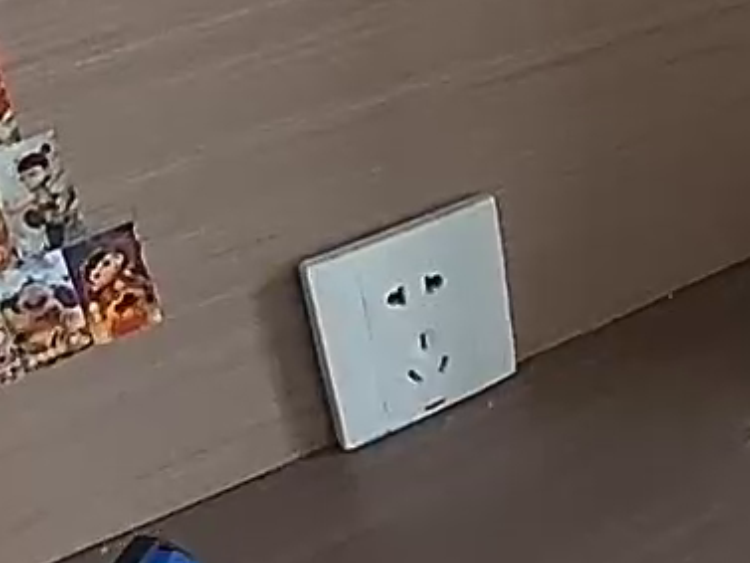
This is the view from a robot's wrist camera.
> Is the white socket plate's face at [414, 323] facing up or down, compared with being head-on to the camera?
down
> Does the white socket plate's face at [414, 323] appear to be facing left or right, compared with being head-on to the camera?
right
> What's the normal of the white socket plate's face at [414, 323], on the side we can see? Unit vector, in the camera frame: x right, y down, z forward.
(0.45, 0.35, -0.82)
